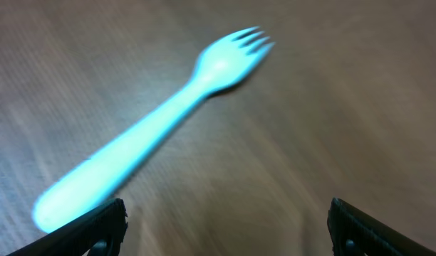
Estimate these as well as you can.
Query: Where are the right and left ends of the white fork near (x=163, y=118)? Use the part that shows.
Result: (x=263, y=29) and (x=41, y=229)
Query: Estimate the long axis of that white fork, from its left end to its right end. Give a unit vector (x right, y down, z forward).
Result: x=0.69, y=-0.69, z=0.22
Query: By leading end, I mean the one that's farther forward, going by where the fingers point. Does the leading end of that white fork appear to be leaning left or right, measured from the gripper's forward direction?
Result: right
